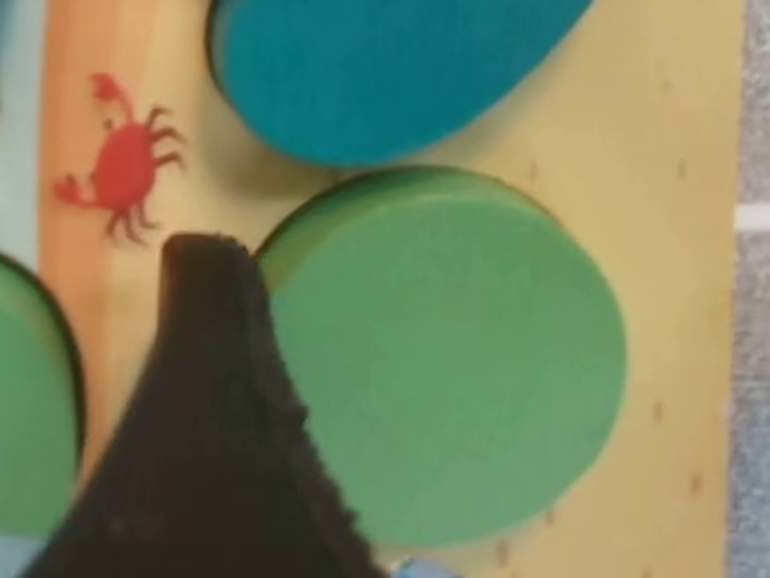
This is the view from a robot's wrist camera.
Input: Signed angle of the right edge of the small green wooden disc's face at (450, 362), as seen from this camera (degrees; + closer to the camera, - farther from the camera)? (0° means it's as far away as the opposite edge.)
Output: -17
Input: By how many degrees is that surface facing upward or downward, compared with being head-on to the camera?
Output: 25 deg down
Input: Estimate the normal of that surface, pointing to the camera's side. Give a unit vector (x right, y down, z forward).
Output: (0.23, 0.37, -0.90)
